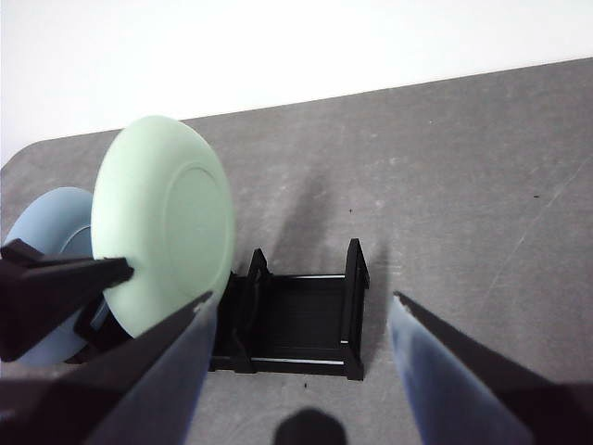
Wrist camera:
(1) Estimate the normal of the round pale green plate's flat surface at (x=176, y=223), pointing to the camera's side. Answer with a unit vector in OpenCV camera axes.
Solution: [0.94, 0.01, -0.35]
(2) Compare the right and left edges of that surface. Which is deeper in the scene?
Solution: right
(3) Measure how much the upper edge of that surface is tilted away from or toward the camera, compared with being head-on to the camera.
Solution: 1° toward
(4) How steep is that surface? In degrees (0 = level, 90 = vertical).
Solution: 90°
